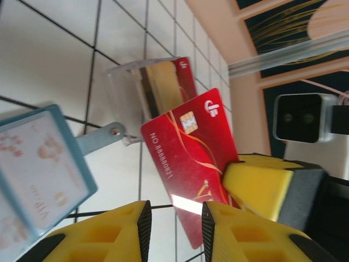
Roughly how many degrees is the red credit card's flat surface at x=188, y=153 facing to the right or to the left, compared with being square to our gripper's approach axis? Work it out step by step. Normal (right, down, forward): x=0.43, y=0.10, z=-0.90
Fingers: x=0.00, y=-0.44, z=0.90
Result: 27° right
